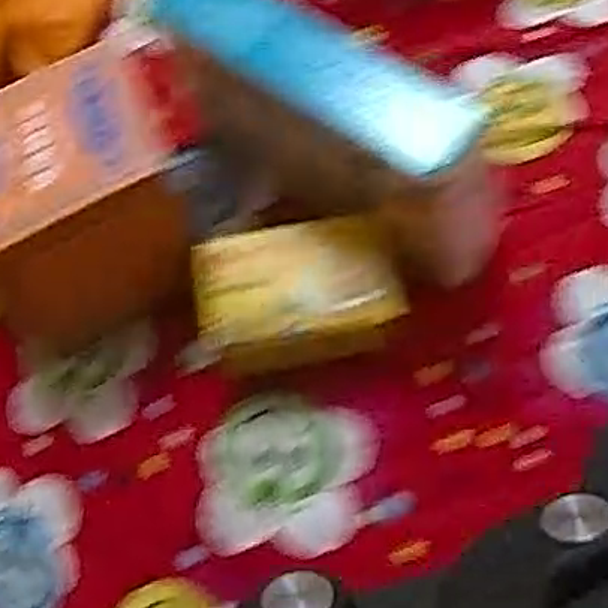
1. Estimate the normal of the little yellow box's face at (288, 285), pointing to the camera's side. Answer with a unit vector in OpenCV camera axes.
(-0.17, -0.40, -0.90)
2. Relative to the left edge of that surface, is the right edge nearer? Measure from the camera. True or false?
True
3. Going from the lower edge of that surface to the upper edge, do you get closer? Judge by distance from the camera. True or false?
False
